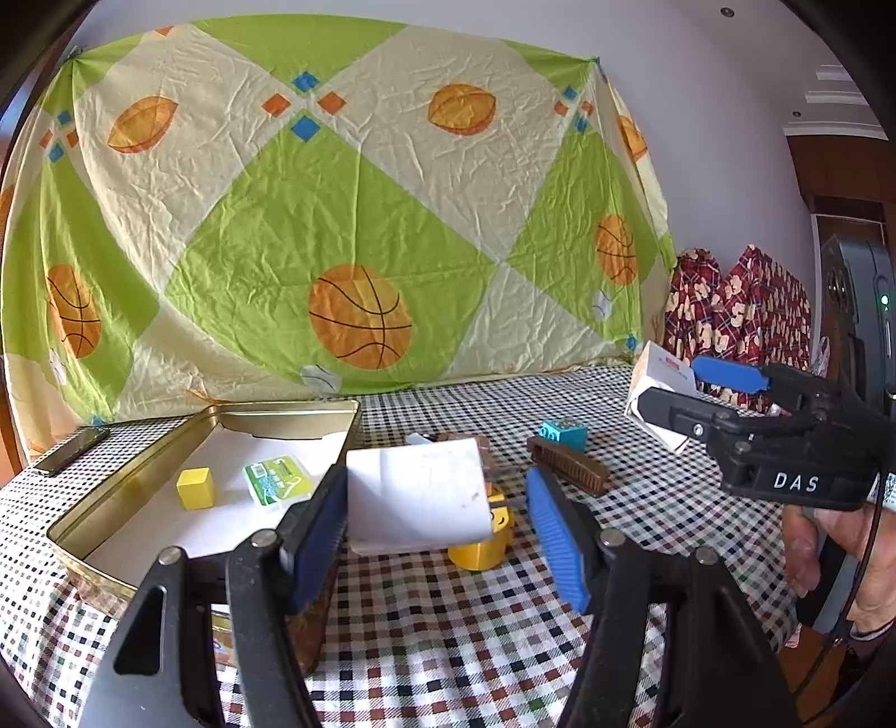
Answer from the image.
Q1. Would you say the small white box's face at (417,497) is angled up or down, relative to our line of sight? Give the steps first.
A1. Normal (right, down, forward): (0.02, -0.57, -0.82)
Result: Up.

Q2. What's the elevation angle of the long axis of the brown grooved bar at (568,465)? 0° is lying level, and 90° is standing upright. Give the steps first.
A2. Ends: left (526,440); right (610,488)
Axis, right to left (right, down, forward): (-0.43, -0.16, 0.89)
Up: (-0.01, -0.98, -0.21)
Result: 1 deg.

